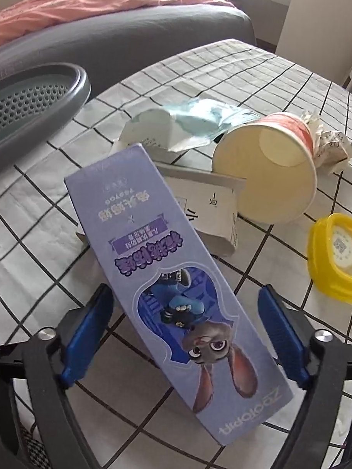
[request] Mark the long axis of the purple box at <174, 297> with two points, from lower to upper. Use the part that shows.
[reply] <259, 425> and <101, 158>
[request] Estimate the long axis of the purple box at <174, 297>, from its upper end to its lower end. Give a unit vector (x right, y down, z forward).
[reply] x=0.49, y=0.85, z=-0.20
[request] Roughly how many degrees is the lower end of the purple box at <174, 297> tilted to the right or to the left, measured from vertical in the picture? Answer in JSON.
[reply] {"direction": "right", "degrees": 31}
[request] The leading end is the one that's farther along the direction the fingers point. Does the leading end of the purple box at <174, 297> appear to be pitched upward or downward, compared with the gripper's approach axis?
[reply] Up
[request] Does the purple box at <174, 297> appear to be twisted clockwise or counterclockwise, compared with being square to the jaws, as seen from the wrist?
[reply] CCW
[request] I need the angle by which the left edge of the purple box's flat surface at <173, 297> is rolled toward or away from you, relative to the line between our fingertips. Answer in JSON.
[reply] {"direction": "toward", "degrees": 6}
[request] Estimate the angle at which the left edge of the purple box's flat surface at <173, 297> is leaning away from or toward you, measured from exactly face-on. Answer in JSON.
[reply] {"direction": "toward", "degrees": 3}
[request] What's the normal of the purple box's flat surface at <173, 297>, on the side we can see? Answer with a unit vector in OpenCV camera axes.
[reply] x=0.06, y=-0.26, z=-0.96
